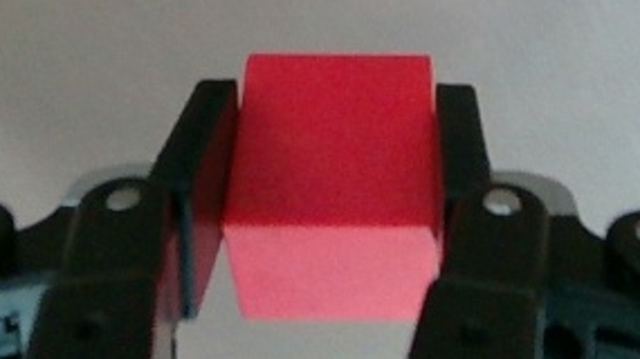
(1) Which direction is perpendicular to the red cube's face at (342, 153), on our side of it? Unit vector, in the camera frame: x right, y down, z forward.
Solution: [-0.09, -0.52, -0.85]
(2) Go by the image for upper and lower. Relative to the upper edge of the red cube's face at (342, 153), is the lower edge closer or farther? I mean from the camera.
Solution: Closer
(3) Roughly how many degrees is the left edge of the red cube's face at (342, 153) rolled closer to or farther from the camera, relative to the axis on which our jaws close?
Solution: 1° farther from the camera
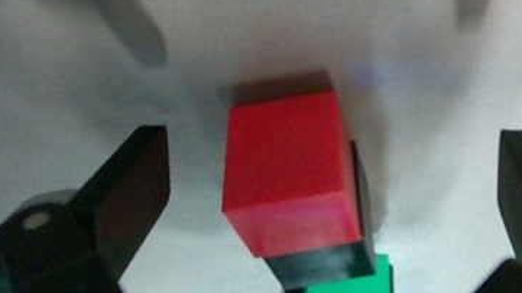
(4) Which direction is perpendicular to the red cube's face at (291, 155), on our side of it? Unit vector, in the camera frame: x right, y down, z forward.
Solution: [-0.27, -0.52, -0.81]
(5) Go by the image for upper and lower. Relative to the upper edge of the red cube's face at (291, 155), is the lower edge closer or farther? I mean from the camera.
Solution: Closer
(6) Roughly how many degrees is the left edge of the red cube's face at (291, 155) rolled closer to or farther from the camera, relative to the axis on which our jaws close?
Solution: 6° farther from the camera
